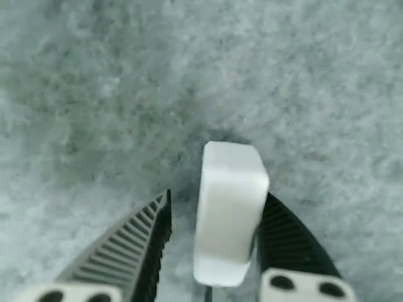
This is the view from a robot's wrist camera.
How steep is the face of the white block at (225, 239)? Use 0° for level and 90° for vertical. 7°
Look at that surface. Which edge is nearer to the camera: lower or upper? Upper
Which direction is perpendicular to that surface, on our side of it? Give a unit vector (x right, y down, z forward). x=-0.11, y=0.45, z=-0.89
